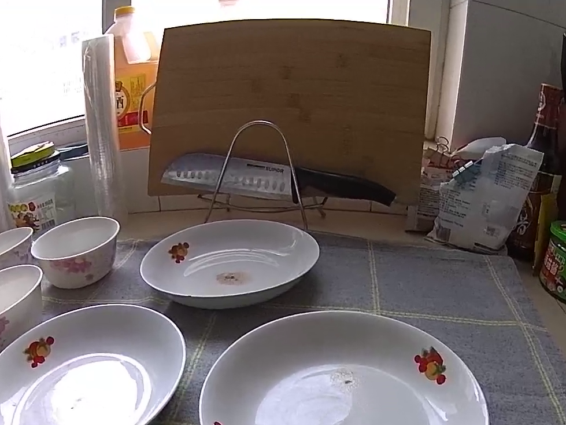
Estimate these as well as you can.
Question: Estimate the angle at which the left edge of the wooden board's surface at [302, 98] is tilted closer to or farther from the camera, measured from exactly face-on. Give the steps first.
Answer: Normal (right, down, forward): [-0.11, 0.02, -0.99]
Result: Farther from the camera by 4°

